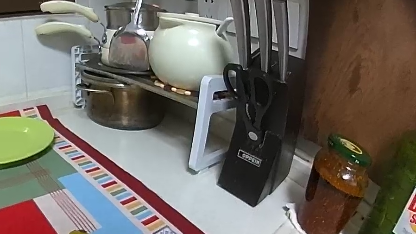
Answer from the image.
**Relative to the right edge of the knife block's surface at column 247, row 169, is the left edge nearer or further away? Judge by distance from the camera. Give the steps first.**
Normal (right, down, forward): x=-0.46, y=0.06, z=-0.89
Result: Further away

